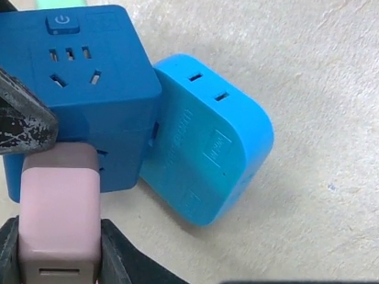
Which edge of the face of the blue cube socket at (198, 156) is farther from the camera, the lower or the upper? the lower edge
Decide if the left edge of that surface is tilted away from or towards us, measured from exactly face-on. away from us
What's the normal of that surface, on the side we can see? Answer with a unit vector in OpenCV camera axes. [-0.63, 0.41, -0.66]
